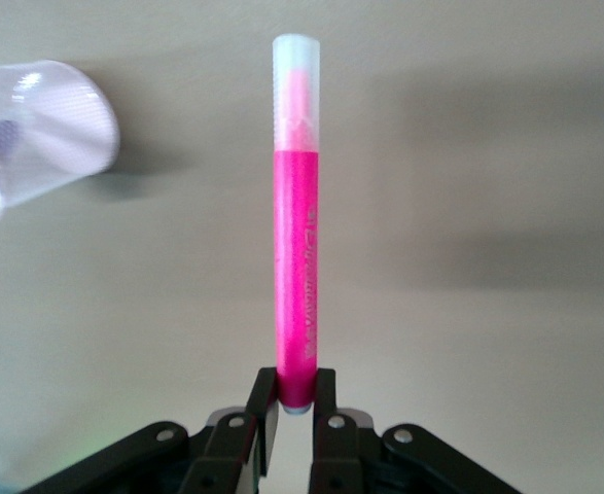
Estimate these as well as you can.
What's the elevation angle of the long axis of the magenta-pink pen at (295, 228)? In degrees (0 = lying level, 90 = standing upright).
18°
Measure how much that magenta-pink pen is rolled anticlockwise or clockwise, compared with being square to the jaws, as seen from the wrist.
1° clockwise
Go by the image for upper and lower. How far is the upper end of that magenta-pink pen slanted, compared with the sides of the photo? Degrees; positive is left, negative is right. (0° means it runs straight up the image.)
0
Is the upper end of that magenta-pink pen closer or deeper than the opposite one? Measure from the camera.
Closer
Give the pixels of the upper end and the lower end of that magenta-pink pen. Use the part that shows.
(296, 34) and (296, 413)
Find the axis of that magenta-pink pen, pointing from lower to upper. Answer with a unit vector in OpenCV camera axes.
x=0.00, y=-0.98, z=-0.18
